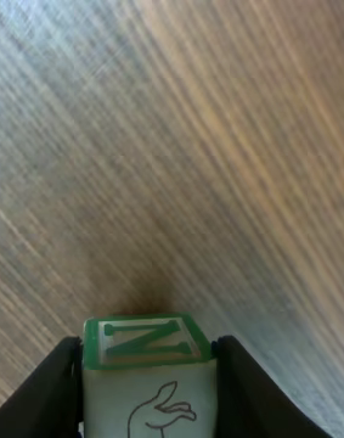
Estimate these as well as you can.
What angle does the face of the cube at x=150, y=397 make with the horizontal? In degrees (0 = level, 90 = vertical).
6°
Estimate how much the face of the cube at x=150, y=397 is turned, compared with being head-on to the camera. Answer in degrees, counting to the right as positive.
6
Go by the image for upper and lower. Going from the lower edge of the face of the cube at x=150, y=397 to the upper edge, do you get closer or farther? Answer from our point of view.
Closer
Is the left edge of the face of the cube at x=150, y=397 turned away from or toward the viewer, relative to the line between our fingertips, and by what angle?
Toward the viewer by 6°
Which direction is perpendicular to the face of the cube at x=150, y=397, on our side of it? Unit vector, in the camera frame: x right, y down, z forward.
[0.15, 0.08, -0.99]
